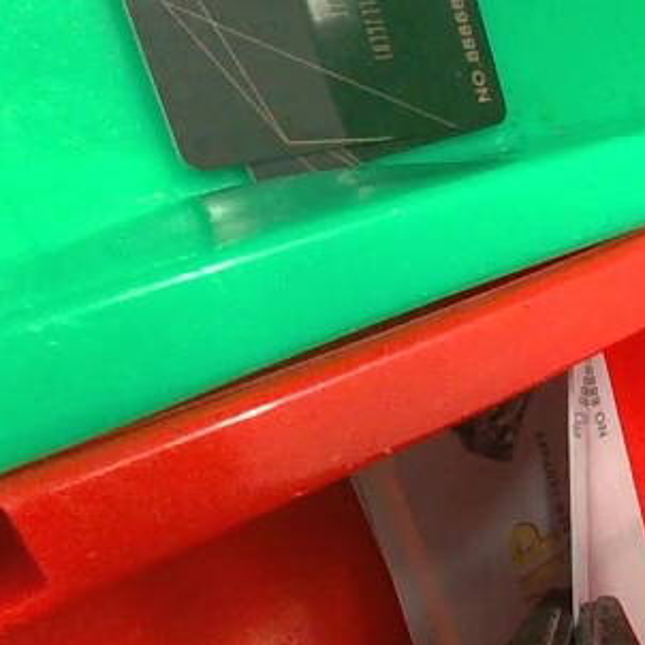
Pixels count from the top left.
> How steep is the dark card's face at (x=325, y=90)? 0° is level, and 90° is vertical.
2 degrees.
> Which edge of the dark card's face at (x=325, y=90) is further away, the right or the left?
The right edge.
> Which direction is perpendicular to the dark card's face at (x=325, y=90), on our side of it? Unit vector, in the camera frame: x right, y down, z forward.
[0.39, 0.01, -0.92]
